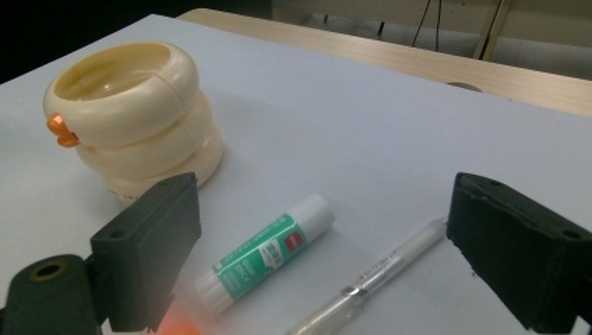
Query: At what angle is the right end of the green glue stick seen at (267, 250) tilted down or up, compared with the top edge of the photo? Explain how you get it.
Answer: Ends: right (328, 202); left (199, 303)
Result: 38 degrees up
